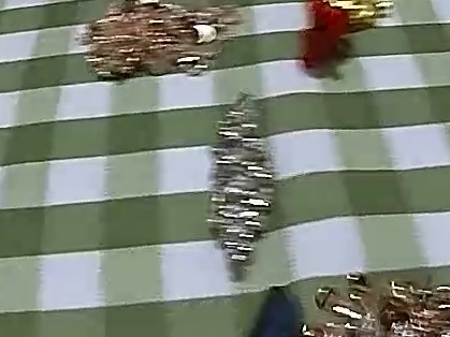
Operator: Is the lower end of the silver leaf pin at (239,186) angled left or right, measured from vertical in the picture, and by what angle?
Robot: 0°
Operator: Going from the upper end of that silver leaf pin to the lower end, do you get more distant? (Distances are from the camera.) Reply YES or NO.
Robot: NO
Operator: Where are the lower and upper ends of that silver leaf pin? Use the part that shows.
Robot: (241,279) and (240,93)
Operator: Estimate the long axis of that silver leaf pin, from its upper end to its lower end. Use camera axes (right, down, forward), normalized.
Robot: (-0.02, 0.73, -0.69)
